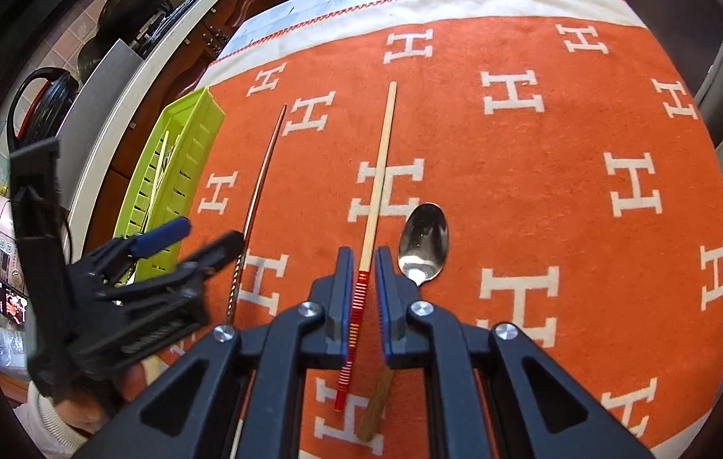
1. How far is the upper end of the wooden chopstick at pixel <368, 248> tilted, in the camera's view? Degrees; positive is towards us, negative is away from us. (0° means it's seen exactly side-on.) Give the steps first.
Ends: upper <393, 81>; lower <338, 411>
Axis, lower to upper (right, down, forward): x=0.17, y=-0.96, z=0.24
Result: -16
